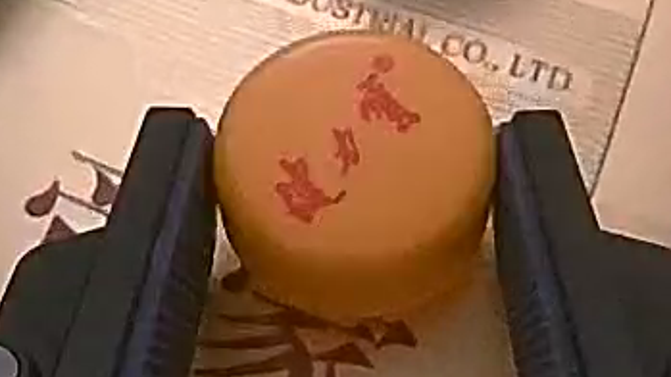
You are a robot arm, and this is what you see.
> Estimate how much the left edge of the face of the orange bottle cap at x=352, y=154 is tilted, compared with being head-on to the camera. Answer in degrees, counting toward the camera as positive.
-1
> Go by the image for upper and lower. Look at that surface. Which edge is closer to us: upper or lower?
Lower.
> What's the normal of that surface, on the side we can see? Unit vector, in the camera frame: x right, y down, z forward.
(-0.02, -0.35, -0.94)
